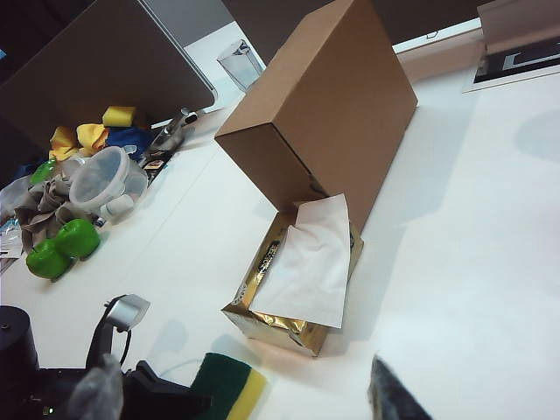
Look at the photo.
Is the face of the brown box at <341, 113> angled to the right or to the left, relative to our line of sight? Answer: To the right.
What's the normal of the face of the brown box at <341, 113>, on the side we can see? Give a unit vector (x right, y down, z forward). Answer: (0.70, -0.03, -0.72)
